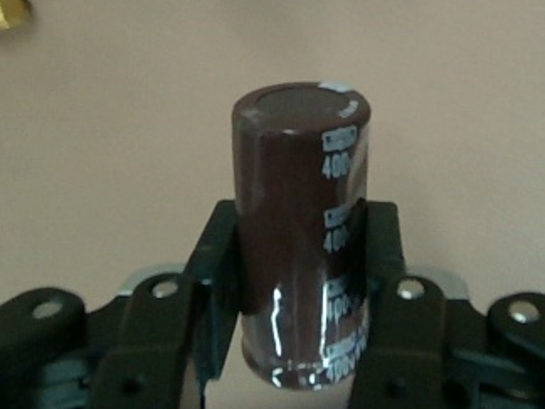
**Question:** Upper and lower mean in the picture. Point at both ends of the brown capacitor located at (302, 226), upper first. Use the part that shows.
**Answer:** (302, 83) and (303, 389)

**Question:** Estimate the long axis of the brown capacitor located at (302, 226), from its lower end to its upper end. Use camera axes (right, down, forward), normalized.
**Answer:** (-0.03, -0.89, -0.45)

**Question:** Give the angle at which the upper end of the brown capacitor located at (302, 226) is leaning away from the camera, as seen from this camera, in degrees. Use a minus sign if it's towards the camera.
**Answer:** -30

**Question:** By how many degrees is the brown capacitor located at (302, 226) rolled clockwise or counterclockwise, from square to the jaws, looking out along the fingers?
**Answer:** clockwise by 2°

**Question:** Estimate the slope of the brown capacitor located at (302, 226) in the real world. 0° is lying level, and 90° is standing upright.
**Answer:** 9°

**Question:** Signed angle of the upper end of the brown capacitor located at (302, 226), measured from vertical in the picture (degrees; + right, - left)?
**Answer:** 0

